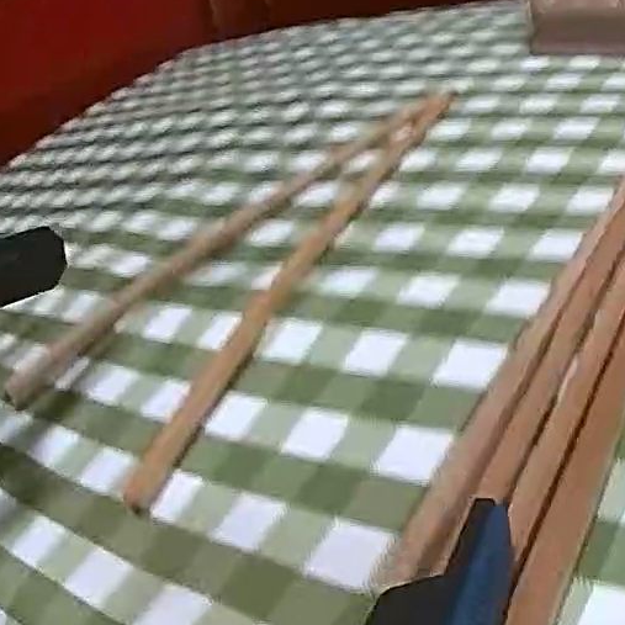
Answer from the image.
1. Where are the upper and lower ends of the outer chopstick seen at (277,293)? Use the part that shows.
(446,95) and (129,505)
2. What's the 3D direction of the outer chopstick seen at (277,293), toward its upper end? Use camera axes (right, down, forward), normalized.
(0.44, -0.60, 0.67)
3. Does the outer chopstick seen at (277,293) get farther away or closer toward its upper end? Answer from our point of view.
Farther away
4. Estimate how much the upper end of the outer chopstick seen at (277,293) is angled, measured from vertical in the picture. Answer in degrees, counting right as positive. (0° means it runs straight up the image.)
38
